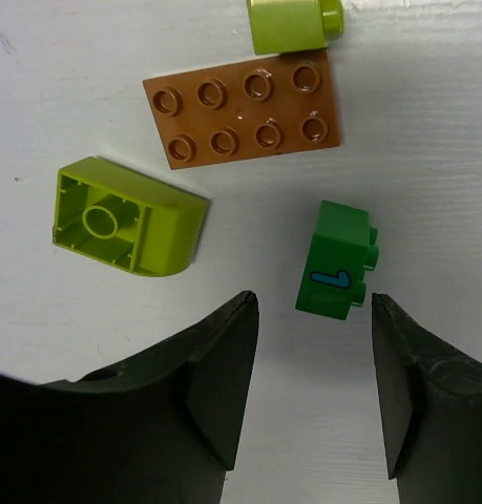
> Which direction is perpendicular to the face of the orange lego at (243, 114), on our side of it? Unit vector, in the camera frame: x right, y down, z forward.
(-0.25, 0.47, -0.84)
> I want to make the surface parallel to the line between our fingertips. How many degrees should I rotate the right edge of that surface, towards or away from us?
Turn it away from us by 4 degrees
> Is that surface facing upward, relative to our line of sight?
No
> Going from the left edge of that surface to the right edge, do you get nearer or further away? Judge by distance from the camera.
Nearer
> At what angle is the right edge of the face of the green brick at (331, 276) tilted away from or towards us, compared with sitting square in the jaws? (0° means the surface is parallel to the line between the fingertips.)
Towards by 4 degrees
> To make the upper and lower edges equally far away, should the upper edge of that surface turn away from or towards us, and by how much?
Turn it away from us by 29 degrees
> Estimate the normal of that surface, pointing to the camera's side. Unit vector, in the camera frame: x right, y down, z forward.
(-0.26, 0.43, -0.86)
